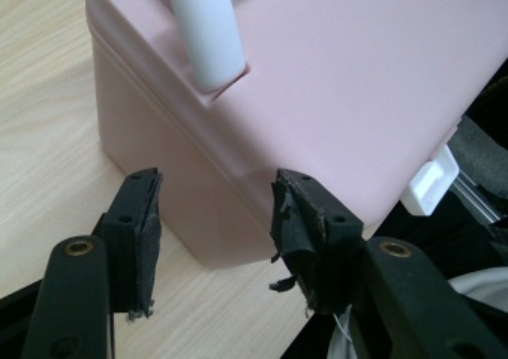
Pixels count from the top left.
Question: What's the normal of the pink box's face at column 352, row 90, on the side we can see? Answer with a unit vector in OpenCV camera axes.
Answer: [0.41, -0.28, -0.87]

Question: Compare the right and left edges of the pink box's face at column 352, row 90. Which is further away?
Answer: The right edge.

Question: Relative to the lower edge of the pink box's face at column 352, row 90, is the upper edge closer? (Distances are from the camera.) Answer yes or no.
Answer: No.

